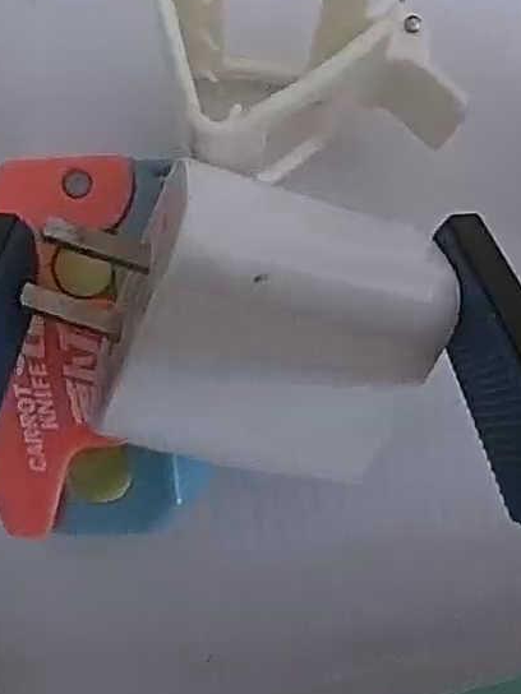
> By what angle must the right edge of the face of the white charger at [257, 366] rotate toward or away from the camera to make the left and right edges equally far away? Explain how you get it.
Normal (right, down, forward): x=0.07, y=0.62, z=-0.78
Result: turn it toward the camera by 5 degrees
